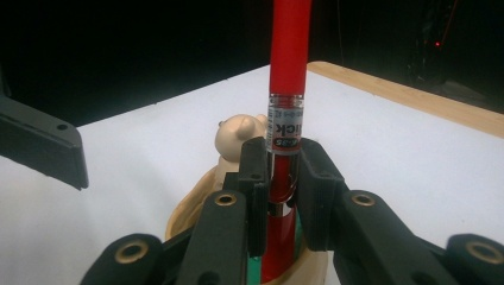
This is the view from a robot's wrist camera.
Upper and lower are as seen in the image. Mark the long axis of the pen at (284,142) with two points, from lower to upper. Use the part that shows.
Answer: (277,283) and (292,0)
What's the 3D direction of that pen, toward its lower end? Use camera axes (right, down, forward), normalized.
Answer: (-0.01, 0.95, 0.30)
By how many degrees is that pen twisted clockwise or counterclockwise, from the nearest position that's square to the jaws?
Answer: 0 deg
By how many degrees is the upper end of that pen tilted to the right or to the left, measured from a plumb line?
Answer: 3 deg right
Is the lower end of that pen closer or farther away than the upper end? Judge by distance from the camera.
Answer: Farther away
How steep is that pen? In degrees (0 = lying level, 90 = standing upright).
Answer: 71 deg
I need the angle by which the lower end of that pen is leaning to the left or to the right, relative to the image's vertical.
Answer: 3 deg left
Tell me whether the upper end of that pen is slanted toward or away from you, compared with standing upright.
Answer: Away
